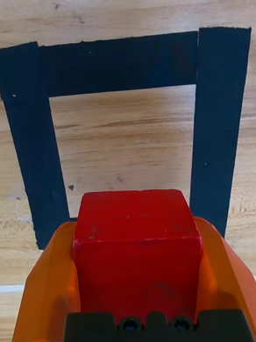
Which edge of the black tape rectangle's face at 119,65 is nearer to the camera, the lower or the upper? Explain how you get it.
Normal (right, down, forward): (0.01, 0.44, -0.90)
Result: the upper edge
